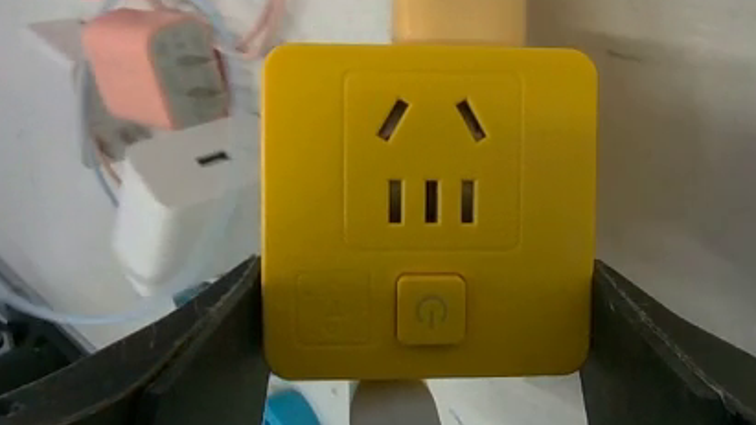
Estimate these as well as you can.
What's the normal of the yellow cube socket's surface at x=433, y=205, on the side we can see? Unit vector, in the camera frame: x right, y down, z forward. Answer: x=-0.01, y=0.05, z=-1.00
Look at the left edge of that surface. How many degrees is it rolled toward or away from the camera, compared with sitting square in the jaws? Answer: 4° toward.
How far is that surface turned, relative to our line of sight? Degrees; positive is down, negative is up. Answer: 2
